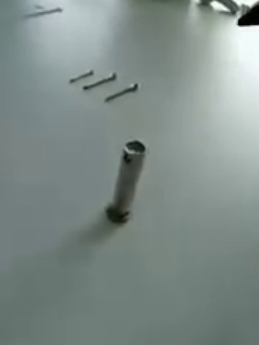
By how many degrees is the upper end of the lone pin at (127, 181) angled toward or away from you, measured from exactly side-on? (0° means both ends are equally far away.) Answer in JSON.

{"direction": "toward", "degrees": 47}

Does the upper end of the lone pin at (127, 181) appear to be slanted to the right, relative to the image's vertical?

yes

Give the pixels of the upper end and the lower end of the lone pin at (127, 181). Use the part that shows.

(137, 140) and (115, 222)

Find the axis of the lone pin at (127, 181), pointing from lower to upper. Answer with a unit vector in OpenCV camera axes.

(0.18, -0.70, -0.69)

